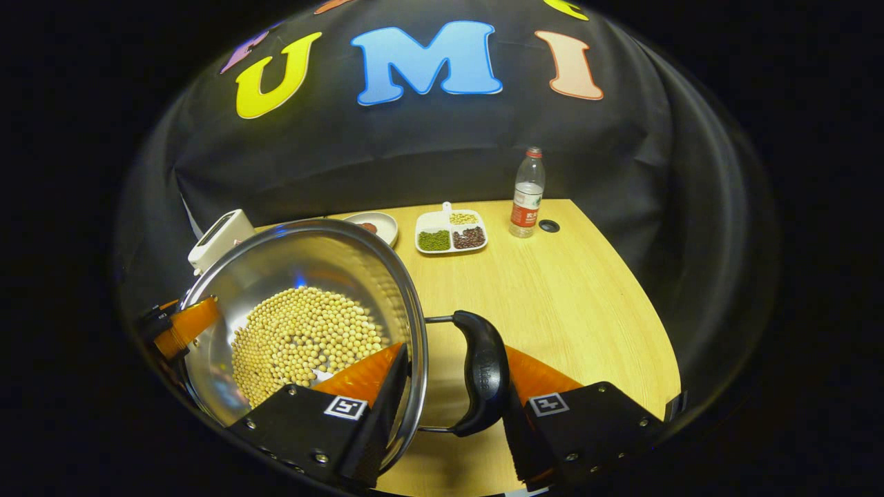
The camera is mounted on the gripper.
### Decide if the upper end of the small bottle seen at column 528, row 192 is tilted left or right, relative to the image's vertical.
Right.

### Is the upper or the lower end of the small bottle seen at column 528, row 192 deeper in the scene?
The lower end.

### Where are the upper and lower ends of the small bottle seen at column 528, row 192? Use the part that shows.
column 533, row 146 and column 520, row 237

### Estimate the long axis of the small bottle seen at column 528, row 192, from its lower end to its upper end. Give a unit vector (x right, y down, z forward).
[-0.01, -0.85, -0.53]

